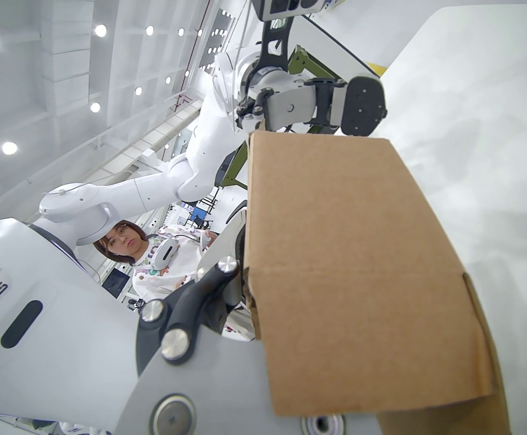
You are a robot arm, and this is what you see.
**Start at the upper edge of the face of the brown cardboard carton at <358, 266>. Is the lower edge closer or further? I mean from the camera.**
closer

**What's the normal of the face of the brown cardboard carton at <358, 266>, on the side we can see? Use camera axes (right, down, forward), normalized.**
[0.06, -0.56, -0.83]

